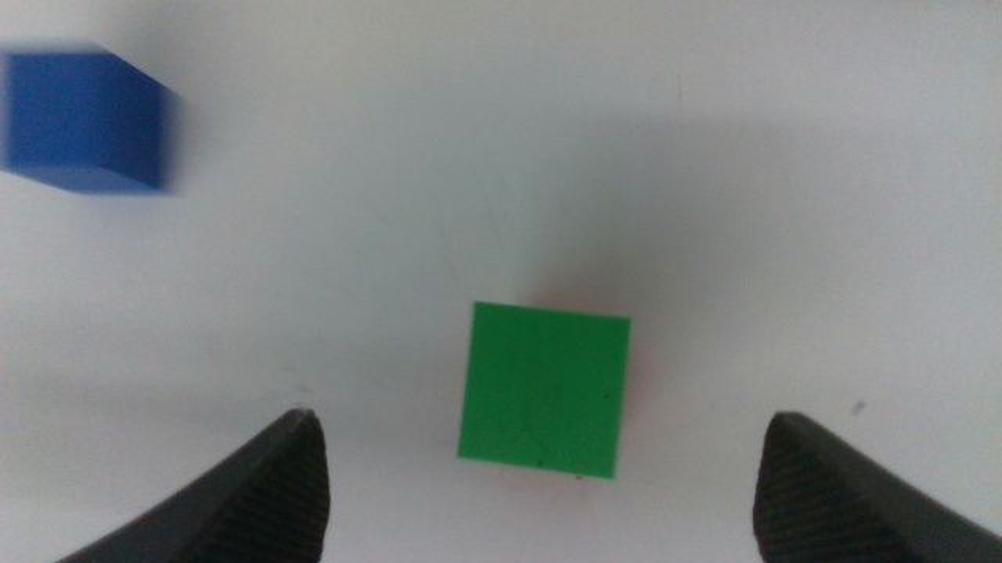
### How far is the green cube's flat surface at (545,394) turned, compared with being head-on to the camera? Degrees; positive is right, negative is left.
-2

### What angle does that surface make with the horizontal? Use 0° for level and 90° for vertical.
3 deg.

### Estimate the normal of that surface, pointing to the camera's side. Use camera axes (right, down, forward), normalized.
[-0.10, -0.14, -0.99]

